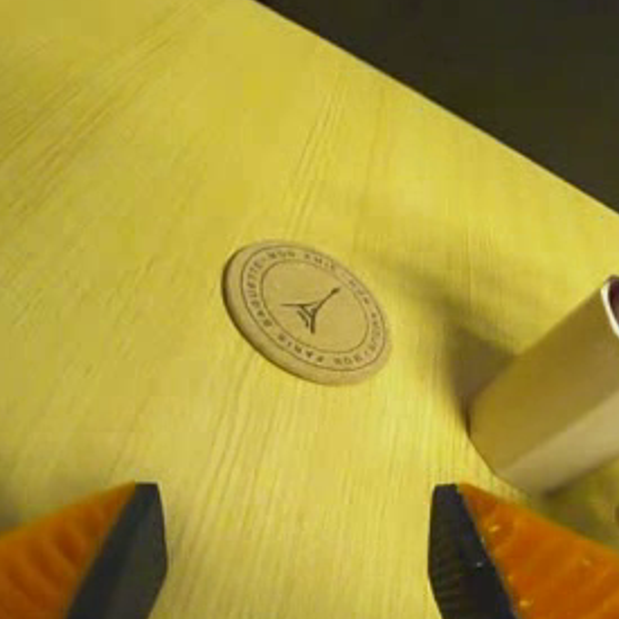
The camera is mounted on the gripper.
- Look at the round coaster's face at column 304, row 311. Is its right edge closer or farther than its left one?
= farther
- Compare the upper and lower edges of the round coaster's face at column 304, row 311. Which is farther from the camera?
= upper
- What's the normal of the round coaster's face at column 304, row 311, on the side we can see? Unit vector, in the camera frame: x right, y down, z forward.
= [0.49, -0.57, -0.66]
